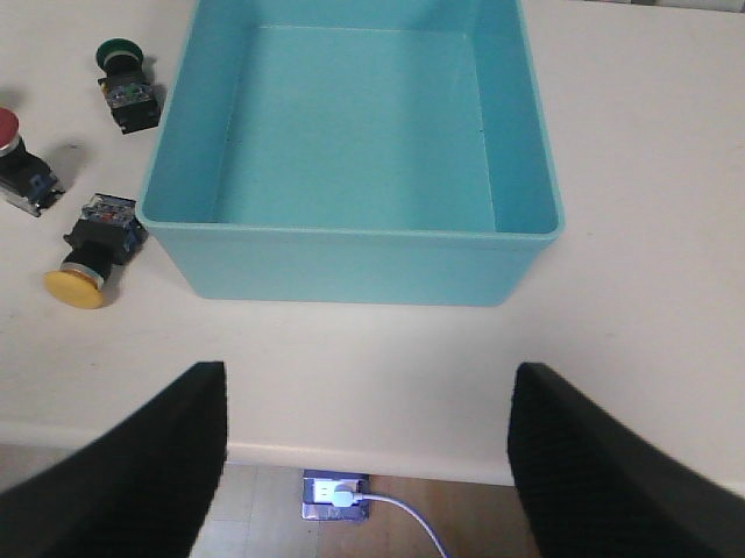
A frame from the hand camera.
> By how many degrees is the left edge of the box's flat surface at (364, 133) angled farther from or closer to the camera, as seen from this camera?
Closer to the camera by 3 degrees.
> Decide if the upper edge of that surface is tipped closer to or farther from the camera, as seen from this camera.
Farther from the camera.
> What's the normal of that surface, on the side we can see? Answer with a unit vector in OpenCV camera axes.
(0.05, -0.48, -0.87)
